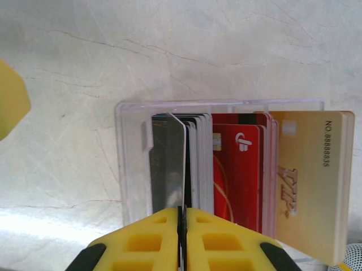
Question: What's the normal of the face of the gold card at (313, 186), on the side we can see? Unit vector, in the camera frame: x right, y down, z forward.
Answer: (-0.77, 0.06, -0.64)

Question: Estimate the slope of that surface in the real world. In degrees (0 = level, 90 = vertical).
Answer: 65 degrees

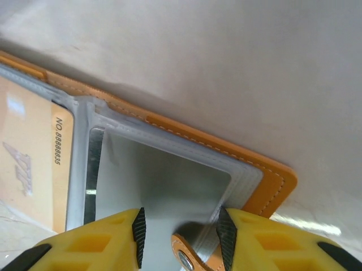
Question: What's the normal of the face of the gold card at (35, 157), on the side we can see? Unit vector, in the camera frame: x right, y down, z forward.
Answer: (-0.32, 0.42, -0.85)

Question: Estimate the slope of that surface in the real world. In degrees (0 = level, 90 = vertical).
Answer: 4 degrees

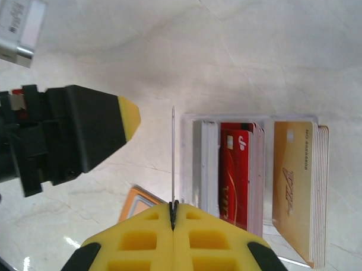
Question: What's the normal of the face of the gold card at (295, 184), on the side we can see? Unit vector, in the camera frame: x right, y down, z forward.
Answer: (-1.00, -0.01, 0.00)

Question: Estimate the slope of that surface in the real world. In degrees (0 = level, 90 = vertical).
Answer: 70 degrees

